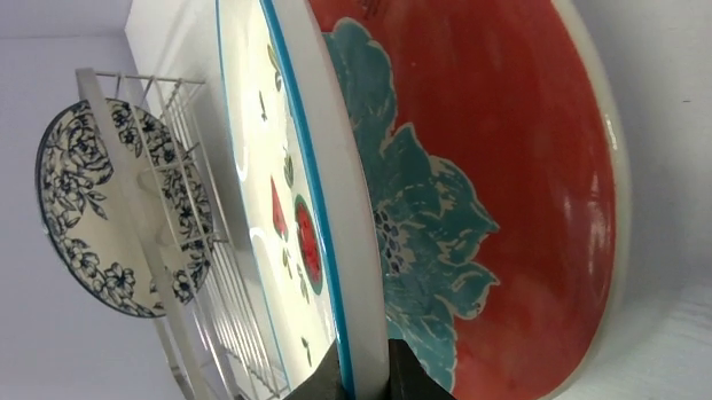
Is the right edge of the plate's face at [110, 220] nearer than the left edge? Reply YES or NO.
NO
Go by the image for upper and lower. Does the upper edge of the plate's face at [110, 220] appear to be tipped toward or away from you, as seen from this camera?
away from me
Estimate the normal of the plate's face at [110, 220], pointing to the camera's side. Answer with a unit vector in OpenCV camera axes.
x=0.91, y=-0.15, z=-0.39
